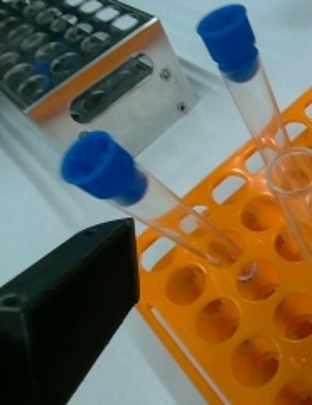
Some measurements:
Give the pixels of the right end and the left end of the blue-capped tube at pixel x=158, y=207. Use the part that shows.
x=236, y=261 and x=71, y=147
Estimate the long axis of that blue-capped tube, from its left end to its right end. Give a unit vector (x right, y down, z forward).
[0.56, 0.41, 0.72]
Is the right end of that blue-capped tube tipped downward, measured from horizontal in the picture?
yes
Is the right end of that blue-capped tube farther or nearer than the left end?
farther
